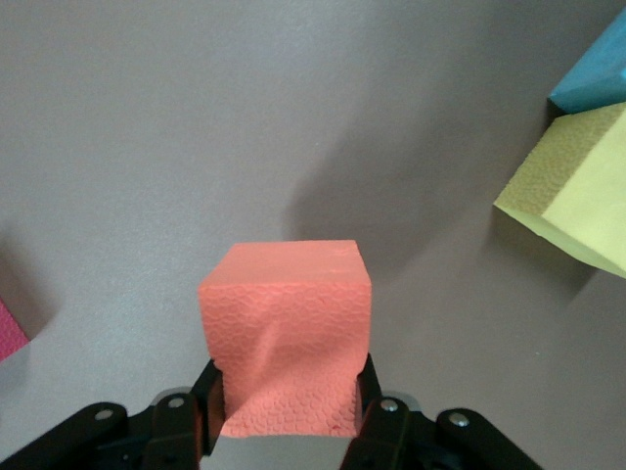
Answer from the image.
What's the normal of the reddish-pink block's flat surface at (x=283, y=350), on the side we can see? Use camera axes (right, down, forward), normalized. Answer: x=-0.02, y=0.21, z=-0.98
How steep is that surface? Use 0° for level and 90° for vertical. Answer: 1°.
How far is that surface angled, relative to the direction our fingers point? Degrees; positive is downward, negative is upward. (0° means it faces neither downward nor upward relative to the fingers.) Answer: 8
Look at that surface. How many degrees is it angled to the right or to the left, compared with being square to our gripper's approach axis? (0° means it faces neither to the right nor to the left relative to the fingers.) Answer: 1° left.
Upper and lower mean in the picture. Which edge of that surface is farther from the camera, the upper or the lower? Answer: Lower.
